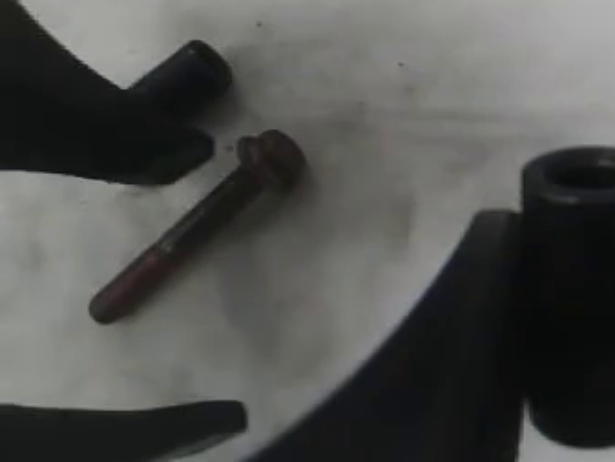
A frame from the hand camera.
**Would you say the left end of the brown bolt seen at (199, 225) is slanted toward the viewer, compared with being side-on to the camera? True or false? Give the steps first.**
Ends: left (96, 320); right (292, 140)
Axis, right to left (right, down, forward): (-0.68, 0.64, 0.36)
Result: False

